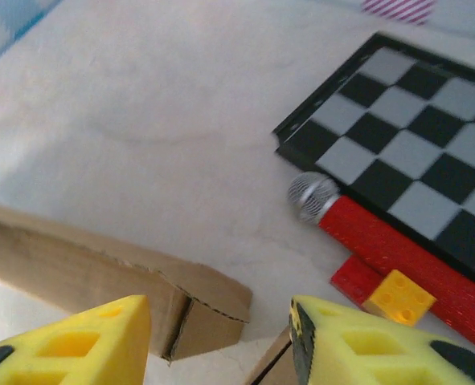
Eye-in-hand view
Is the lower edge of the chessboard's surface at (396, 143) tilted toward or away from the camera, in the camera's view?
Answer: toward
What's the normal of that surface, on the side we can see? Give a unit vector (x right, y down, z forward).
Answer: x=-0.19, y=-0.42, z=-0.89
